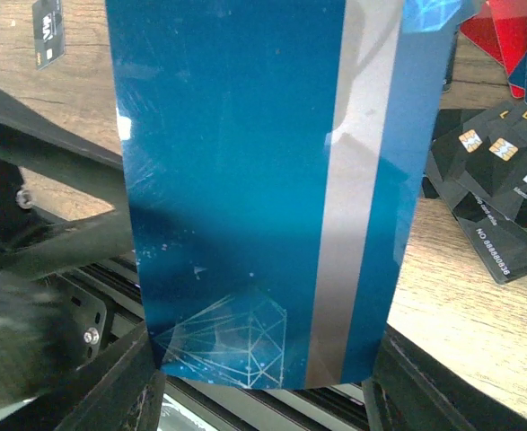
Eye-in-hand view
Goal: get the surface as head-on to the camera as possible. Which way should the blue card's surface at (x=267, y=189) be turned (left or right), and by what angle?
0 degrees
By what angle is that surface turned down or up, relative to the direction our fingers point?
2 degrees up
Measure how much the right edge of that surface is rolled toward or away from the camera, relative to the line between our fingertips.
1 degree toward the camera
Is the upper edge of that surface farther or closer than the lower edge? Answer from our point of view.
Closer
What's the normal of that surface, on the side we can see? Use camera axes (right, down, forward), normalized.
(-0.01, 0.40, -0.92)
